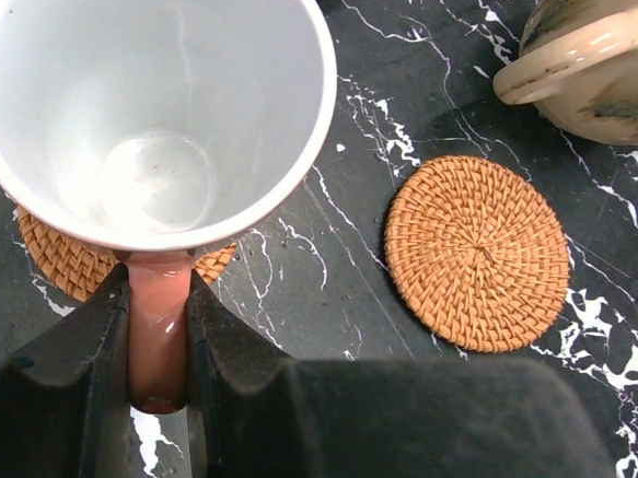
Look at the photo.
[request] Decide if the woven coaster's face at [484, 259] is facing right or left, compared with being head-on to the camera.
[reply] Right
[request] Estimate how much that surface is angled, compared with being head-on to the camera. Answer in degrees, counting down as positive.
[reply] -13
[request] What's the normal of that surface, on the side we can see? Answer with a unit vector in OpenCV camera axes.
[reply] (0.41, -0.21, -0.89)
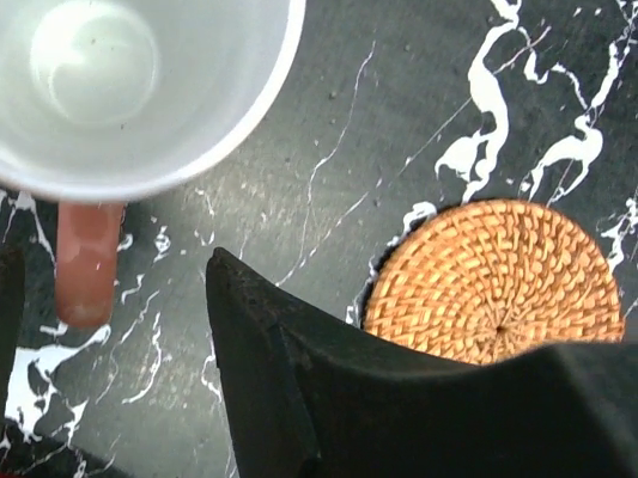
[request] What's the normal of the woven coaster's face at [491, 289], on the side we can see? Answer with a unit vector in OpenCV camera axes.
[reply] (0.39, 0.16, -0.91)
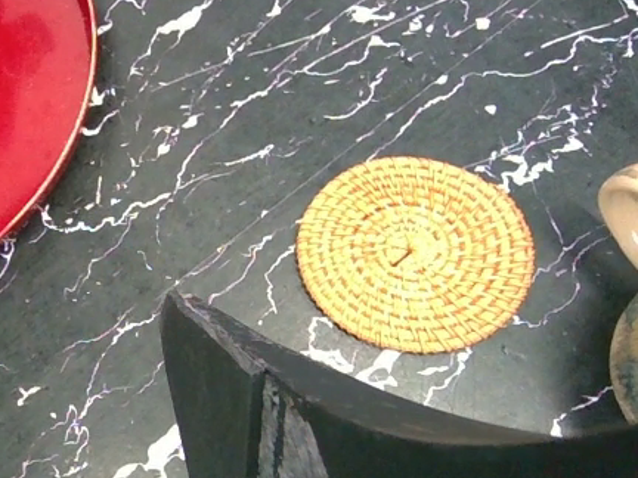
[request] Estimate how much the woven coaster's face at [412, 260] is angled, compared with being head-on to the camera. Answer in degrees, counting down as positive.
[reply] -14
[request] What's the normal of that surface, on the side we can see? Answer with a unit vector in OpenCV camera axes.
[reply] (0.05, -0.26, -0.96)
